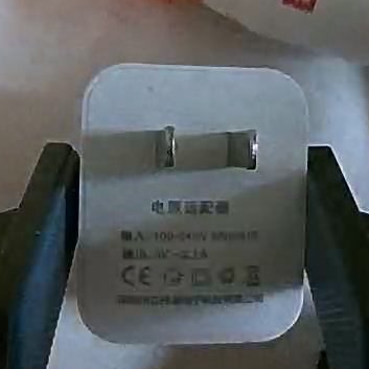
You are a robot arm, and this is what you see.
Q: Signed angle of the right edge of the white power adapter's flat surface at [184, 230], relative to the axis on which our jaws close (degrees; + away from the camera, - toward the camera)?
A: 5
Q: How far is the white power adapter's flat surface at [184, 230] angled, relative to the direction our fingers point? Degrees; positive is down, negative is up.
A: -24
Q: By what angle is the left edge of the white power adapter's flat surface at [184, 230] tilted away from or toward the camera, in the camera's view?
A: 6° toward
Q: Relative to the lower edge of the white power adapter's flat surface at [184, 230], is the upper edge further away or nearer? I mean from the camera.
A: nearer
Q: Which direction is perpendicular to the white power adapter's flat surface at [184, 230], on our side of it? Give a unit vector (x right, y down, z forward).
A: [0.10, 0.12, -0.99]
